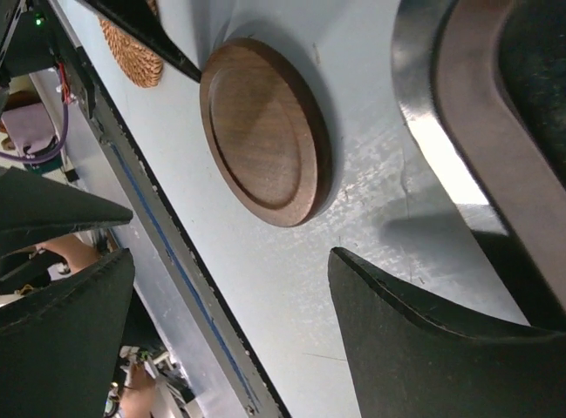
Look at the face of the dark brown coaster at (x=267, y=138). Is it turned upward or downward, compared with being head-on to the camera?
down
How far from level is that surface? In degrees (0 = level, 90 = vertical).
1 deg
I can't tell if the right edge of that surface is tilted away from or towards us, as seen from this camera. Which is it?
towards
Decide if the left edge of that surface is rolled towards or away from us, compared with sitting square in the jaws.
away
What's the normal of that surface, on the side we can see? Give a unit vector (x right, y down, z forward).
x=-0.75, y=0.40, z=-0.53
